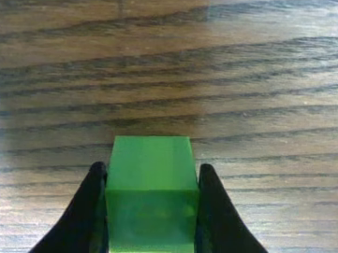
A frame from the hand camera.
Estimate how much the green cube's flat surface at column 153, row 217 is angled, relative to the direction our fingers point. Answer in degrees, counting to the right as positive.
0
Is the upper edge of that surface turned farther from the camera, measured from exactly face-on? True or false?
false
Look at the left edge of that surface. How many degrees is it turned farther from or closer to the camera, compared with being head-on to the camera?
0 deg
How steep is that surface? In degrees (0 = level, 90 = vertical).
9 deg
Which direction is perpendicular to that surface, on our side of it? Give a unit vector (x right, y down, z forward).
x=0.05, y=0.38, z=-0.92
